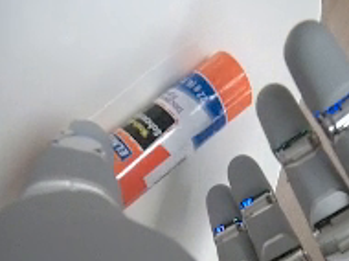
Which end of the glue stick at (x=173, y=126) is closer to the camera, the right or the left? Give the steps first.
Ends: left (x=110, y=186); right (x=238, y=63)
Axis, right to left (right, down, forward): (-0.69, 0.60, -0.41)
Result: the left end
